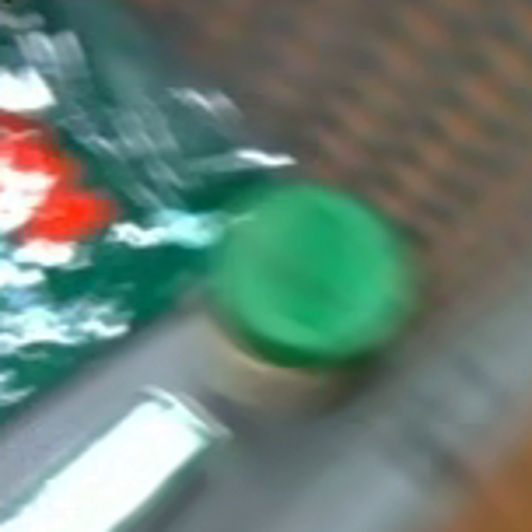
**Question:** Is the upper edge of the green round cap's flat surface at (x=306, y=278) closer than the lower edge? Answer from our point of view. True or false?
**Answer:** False

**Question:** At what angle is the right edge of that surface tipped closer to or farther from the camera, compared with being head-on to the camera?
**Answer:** 2° farther

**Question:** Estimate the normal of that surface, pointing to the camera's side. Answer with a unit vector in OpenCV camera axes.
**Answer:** x=0.01, y=-0.37, z=-0.93

